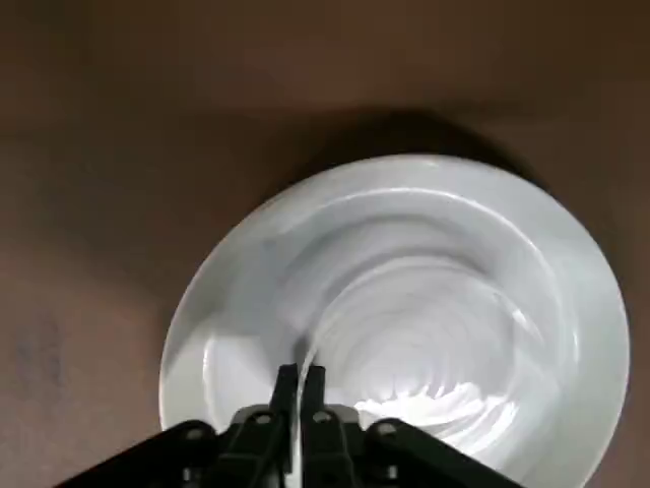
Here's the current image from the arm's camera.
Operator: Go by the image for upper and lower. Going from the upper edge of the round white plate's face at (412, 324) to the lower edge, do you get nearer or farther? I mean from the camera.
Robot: farther
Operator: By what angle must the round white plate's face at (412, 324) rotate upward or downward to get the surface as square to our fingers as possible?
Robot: turn it 5 degrees up
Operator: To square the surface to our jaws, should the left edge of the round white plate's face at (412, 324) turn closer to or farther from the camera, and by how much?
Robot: turn it 5 degrees farther from the camera
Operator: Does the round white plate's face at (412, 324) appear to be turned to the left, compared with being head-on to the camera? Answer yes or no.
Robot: no
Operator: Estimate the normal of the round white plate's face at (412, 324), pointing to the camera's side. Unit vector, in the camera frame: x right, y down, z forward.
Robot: [0.09, 0.20, -0.98]
